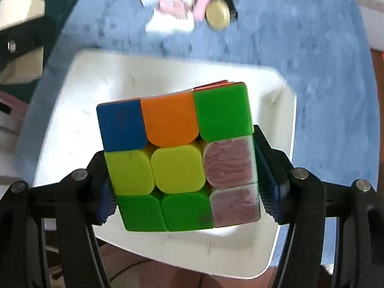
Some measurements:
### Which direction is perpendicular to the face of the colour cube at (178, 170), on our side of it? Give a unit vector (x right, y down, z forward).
x=-0.07, y=0.25, z=-0.97

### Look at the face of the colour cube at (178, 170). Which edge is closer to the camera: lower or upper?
the upper edge

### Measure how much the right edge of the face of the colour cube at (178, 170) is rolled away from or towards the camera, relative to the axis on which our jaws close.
5° towards the camera

